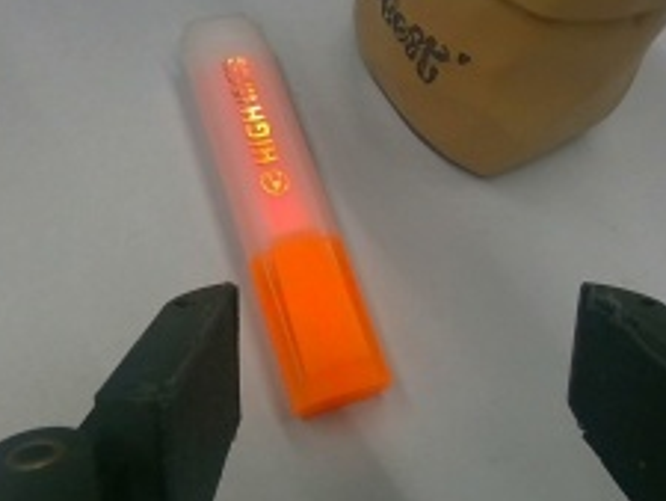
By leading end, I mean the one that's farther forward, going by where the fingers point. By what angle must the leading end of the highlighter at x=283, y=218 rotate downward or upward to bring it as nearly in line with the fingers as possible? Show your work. Ends: upper x=217, y=15; lower x=345, y=405
Axis, lower to upper (right, down, forward): [-0.30, -0.85, 0.44]
Fingers: [0.02, -0.25, 0.97]
Result: Turn it down by 49°.
